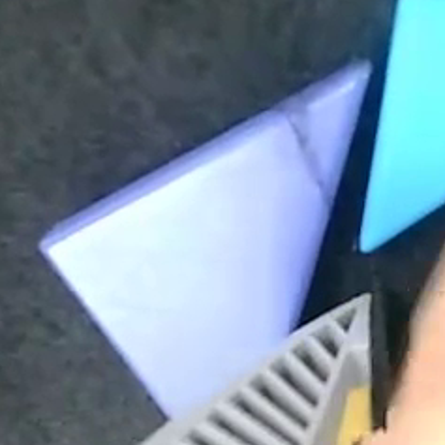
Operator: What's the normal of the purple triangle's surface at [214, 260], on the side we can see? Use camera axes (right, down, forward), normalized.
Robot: (-0.20, 0.37, -0.91)
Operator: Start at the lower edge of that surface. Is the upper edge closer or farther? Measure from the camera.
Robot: closer
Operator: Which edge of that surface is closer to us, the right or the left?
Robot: right
